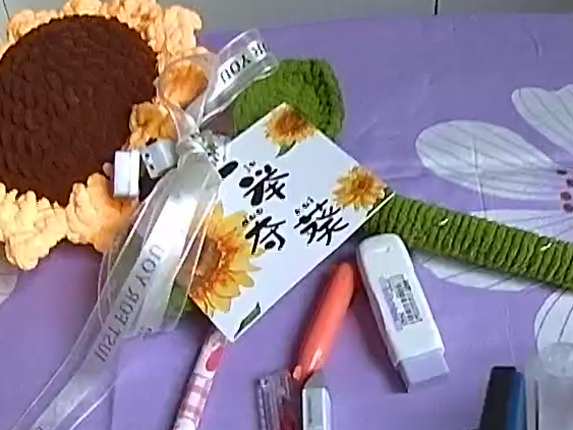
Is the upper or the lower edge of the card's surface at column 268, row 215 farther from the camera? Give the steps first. Normal (right, down, forward): x=-0.13, y=-0.54, z=-0.83
Result: Upper
